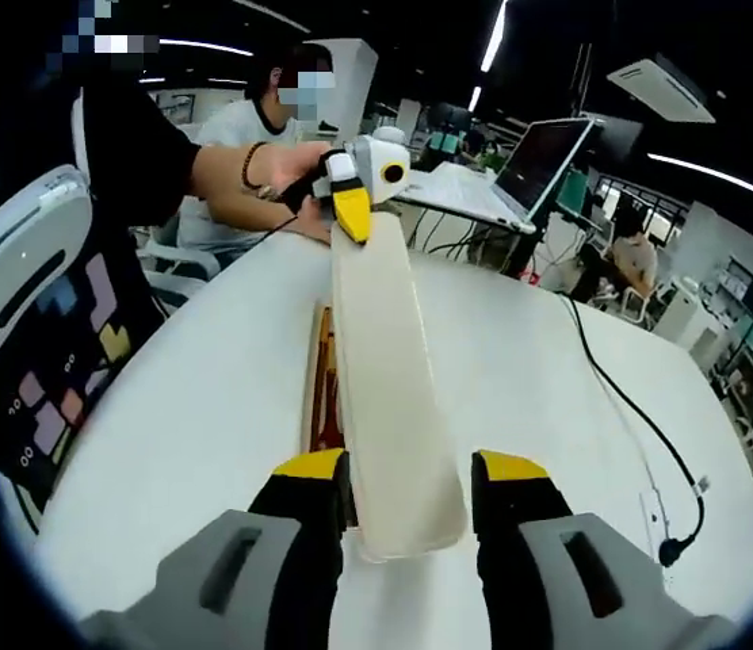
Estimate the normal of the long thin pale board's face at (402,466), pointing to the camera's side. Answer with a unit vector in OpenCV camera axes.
(0.02, -0.51, -0.86)
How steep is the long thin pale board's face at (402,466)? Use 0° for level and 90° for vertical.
22°
